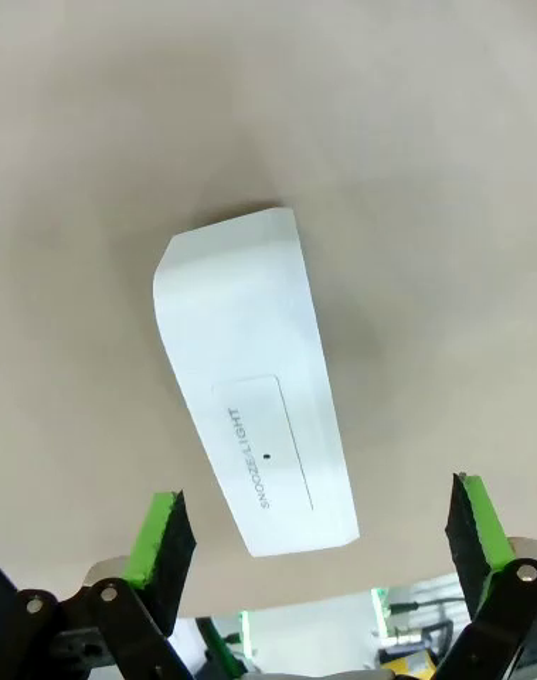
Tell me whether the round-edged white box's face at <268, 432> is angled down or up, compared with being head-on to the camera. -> Down
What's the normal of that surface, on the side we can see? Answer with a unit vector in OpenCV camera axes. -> [0.04, 0.49, -0.87]
